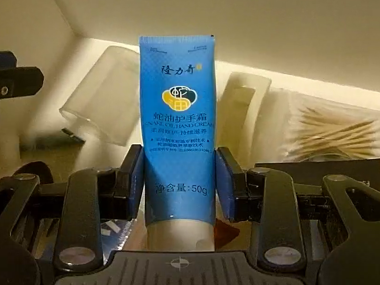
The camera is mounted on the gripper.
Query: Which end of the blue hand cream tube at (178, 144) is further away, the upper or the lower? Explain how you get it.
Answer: Ends: upper (171, 36); lower (184, 251)
Axis, lower to upper (right, down, forward): x=-0.07, y=-0.97, z=0.22
Result: The upper end.
